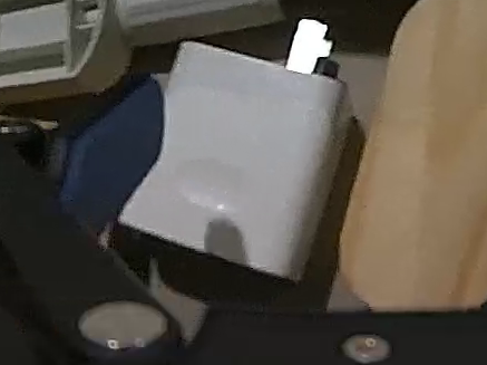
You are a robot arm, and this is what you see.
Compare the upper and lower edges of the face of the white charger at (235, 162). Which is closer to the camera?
The lower edge
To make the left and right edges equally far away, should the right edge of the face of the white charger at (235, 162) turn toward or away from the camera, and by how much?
Turn it 13° away from the camera
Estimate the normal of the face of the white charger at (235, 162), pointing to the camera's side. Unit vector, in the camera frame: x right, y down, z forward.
(-0.21, -0.18, -0.96)
